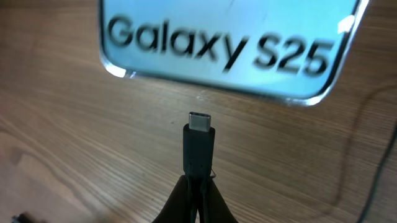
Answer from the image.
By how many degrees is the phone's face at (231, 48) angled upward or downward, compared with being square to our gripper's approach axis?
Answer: Upward by 7°.
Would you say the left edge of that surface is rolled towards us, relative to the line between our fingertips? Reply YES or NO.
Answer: NO
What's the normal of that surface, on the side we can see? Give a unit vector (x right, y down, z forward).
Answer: [-0.19, 0.30, -0.93]
